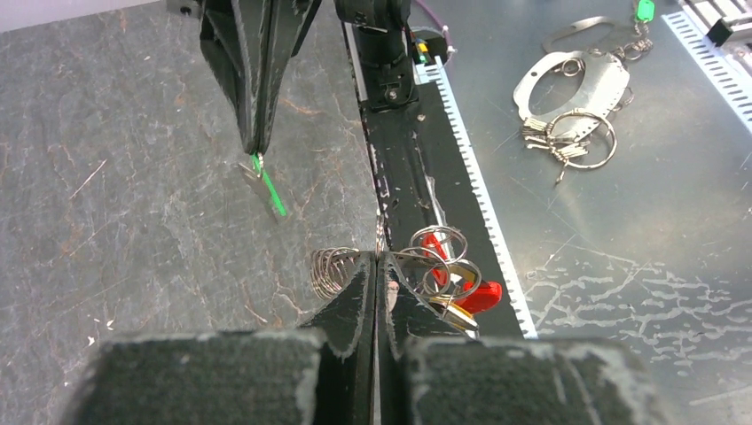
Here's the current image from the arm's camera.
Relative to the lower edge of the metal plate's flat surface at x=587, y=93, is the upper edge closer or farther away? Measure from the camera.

Farther away.

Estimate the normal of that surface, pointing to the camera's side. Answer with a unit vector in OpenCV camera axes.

[-0.23, -0.45, -0.86]

